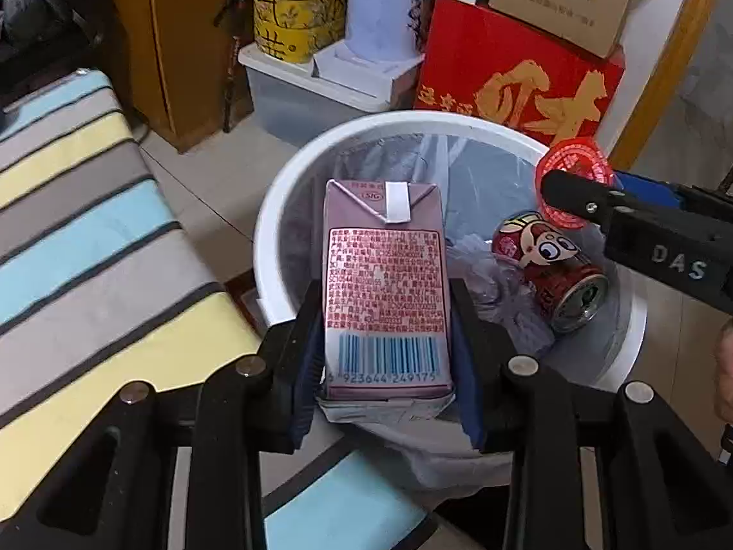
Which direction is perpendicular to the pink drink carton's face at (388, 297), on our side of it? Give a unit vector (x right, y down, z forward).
(0.04, -0.33, -0.94)
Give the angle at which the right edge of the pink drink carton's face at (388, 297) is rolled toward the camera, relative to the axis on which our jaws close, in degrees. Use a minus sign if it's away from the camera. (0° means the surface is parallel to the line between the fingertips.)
-4
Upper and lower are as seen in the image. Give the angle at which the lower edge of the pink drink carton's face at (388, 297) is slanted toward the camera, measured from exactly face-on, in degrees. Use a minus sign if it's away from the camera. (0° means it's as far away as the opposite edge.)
16
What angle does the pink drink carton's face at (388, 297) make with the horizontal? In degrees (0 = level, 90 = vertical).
14 degrees
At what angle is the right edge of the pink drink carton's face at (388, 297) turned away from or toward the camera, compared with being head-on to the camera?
6 degrees away
